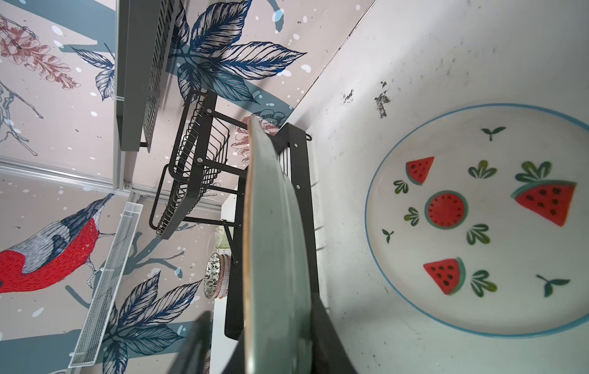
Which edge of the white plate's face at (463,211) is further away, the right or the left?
Left
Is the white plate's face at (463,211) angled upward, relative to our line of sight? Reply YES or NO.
YES
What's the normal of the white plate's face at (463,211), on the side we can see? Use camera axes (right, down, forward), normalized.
(-0.82, -0.26, -0.51)
